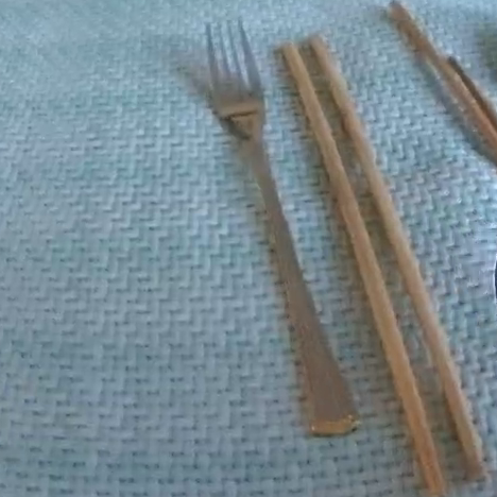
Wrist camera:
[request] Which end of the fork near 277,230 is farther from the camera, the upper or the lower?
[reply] upper
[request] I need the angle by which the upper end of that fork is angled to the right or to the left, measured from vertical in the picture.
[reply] left by 17°
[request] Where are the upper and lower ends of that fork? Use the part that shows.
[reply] 216,24 and 338,435
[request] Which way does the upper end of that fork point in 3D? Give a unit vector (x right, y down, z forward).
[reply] [-0.20, -0.80, 0.56]
